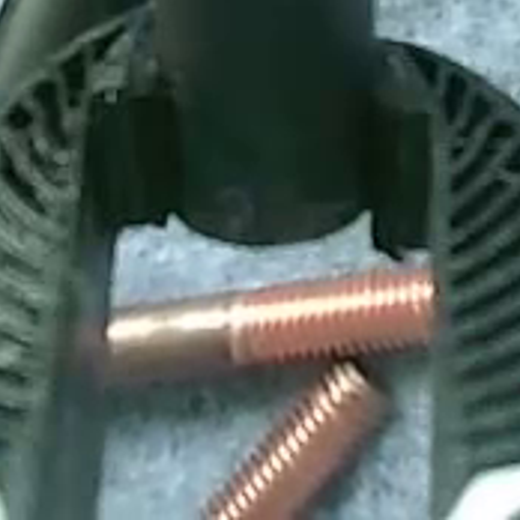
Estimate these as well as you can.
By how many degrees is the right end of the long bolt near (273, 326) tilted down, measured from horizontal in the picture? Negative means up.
-8
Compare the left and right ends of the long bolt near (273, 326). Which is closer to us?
Right.
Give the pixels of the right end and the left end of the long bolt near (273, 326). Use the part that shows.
(435, 303) and (107, 350)
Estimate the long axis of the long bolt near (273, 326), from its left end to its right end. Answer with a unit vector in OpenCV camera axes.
x=0.94, y=-0.13, z=-0.31
